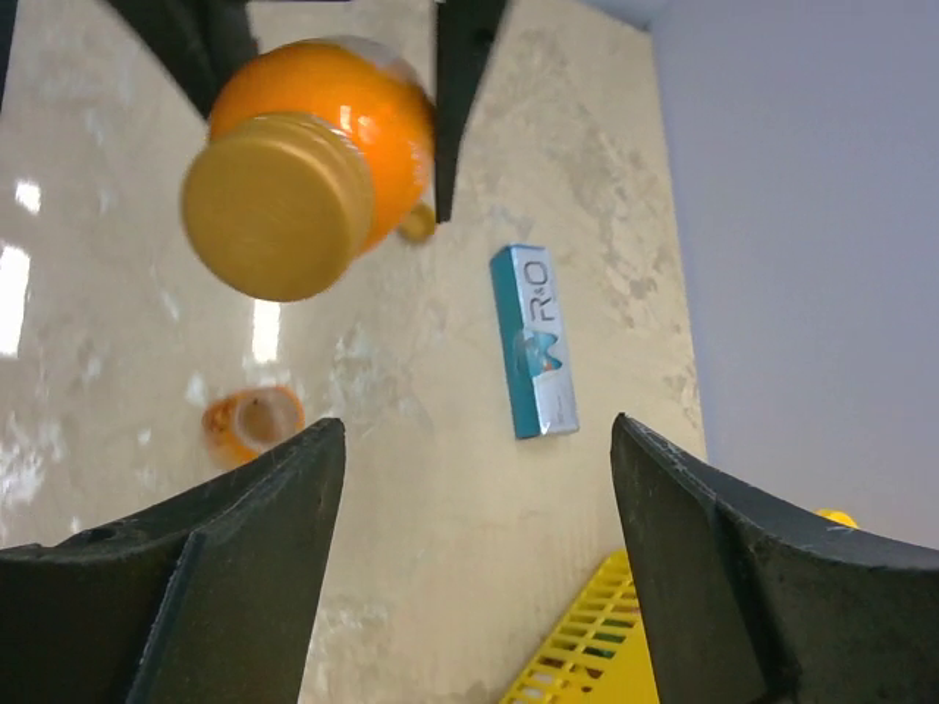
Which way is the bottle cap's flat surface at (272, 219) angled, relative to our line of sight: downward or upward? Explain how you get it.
Normal (right, down, forward): (0.02, 0.49, -0.87)
Result: Down.
